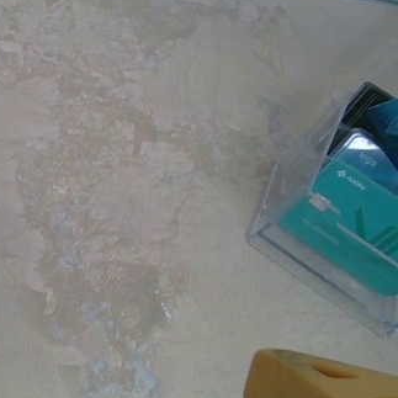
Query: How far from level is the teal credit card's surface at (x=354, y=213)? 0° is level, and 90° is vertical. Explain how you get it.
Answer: Normal (right, down, forward): (-0.06, 0.43, -0.90)
Up: (0.56, -0.51, -0.65)
Result: 71°
